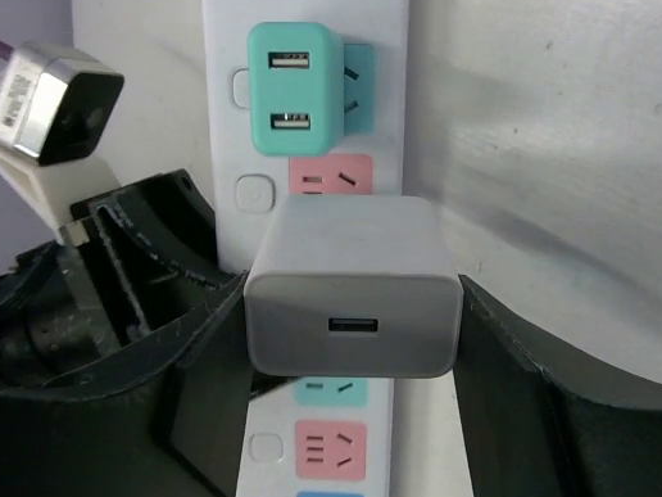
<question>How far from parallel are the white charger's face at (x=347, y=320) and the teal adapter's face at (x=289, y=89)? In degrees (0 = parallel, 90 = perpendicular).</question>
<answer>2°.</answer>
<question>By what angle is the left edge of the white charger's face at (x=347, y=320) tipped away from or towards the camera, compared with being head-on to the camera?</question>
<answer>2° away from the camera.</answer>
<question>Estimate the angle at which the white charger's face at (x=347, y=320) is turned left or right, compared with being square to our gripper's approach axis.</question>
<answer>1° left.</answer>
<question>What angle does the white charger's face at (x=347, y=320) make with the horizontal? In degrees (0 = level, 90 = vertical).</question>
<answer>45°.</answer>
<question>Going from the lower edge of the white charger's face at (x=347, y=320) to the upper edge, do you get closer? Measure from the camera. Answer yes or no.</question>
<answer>Yes.</answer>
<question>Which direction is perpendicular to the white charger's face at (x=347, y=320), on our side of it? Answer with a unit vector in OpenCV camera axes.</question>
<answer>[-0.07, 0.30, -0.95]</answer>
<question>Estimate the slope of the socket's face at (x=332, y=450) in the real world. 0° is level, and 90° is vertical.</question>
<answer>45°.</answer>
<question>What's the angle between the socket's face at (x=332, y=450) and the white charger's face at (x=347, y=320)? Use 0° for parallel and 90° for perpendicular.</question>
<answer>2°.</answer>
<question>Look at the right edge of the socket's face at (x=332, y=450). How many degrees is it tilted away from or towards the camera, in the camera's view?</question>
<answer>4° towards the camera.</answer>
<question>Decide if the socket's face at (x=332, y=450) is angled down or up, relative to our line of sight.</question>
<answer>Down.</answer>
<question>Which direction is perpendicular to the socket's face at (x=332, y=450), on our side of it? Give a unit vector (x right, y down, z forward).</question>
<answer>[-0.06, 0.34, -0.94]</answer>
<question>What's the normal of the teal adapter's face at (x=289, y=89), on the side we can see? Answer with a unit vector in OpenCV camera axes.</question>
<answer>[-0.10, 0.32, -0.94]</answer>
